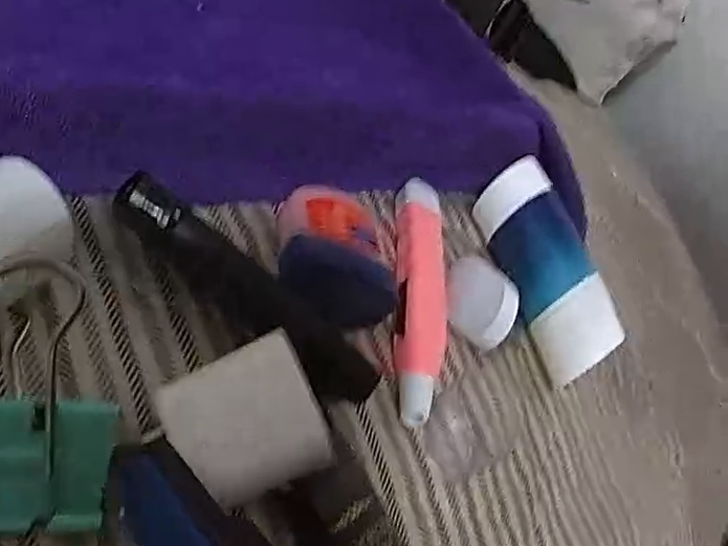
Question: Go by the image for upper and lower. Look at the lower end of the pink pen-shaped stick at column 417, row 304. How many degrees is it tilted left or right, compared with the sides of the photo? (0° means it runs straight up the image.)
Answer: 1° left.

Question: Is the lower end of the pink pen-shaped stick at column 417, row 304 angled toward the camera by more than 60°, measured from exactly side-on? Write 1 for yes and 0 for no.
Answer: 0

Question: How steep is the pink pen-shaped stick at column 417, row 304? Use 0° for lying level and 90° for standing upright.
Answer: 2°.

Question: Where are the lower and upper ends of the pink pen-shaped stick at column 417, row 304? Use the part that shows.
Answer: column 409, row 428 and column 413, row 180

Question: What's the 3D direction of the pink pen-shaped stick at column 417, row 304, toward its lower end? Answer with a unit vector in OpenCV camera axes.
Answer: [-0.05, 0.75, -0.66]

